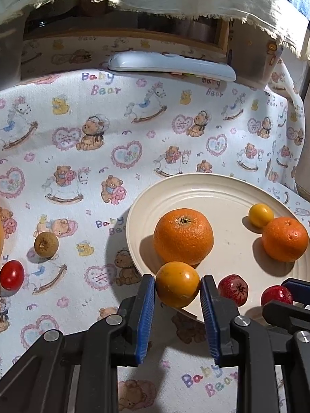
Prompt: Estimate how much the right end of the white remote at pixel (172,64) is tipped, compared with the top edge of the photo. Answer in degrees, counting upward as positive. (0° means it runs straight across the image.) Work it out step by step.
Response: Ends: right (236,76); left (107,61)
Result: -7

